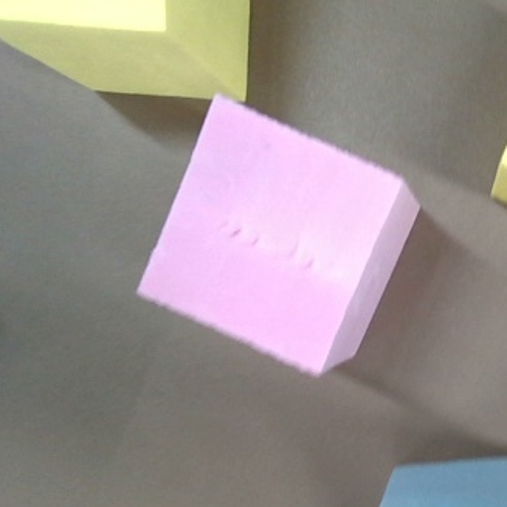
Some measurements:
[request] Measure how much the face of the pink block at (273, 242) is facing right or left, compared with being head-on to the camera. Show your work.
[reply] Normal (right, down, forward): x=-0.34, y=-0.07, z=-0.94
Result: Left by 18 deg
